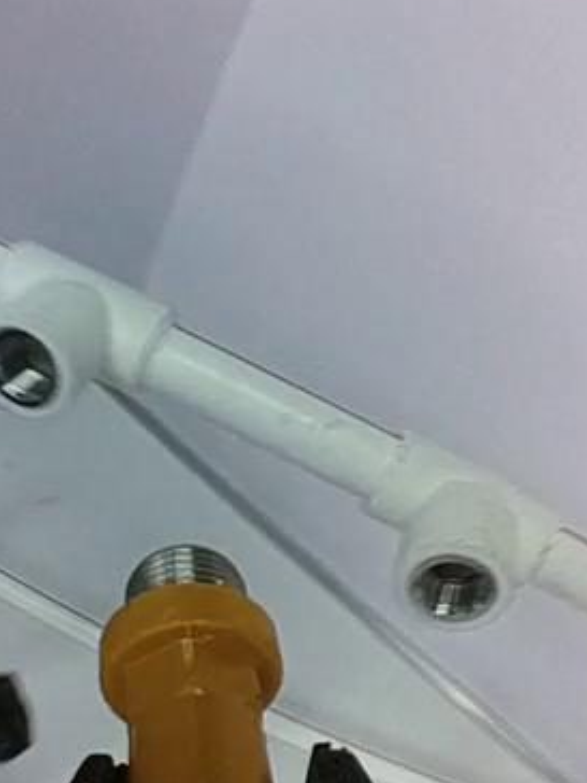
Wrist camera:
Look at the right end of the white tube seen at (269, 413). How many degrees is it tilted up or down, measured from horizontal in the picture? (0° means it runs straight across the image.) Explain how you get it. Ends: right (386, 473); left (153, 352)
Result: 27 degrees down
